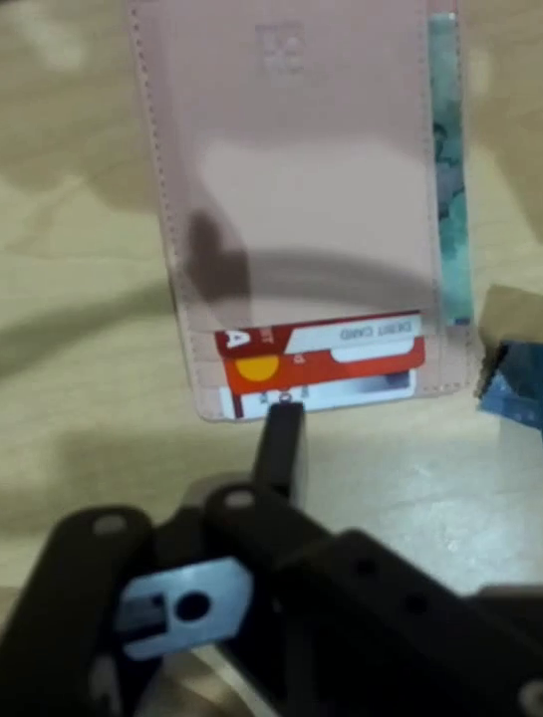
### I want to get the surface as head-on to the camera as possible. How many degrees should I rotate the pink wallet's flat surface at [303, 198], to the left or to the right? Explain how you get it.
Normal (right, down, forward): [-0.04, 0.28, -0.96]
Result: 0 degrees.

